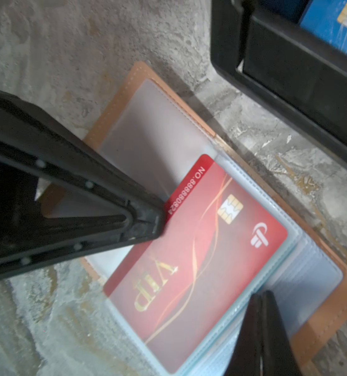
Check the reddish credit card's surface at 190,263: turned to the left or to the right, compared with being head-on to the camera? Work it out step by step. Normal (right, down, forward): x=-0.56, y=-0.02, z=-0.83
Result: to the left
